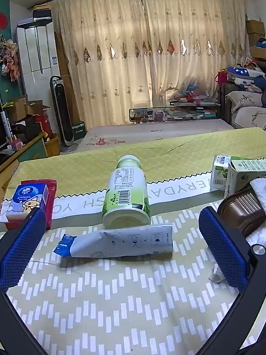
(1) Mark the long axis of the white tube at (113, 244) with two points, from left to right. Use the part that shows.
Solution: (53, 246) and (173, 235)
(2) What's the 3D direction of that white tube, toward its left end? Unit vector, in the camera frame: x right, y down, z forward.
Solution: x=-0.98, y=0.16, z=0.07
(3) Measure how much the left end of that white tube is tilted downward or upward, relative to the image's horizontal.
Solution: Downward by 5 deg
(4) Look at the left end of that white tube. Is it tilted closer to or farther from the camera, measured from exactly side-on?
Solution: Farther from the camera
